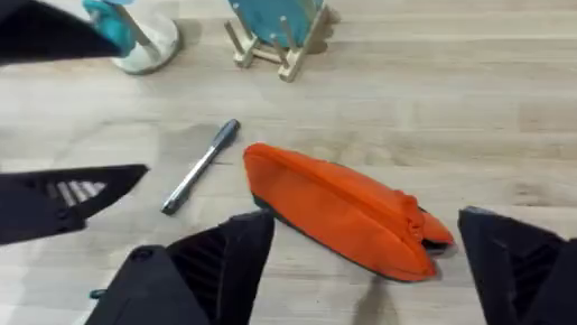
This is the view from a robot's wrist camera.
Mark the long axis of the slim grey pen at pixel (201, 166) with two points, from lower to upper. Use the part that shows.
(164, 213) and (236, 121)
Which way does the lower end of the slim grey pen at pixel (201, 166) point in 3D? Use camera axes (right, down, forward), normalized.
(-0.58, 0.80, -0.18)
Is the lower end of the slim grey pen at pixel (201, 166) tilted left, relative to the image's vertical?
yep
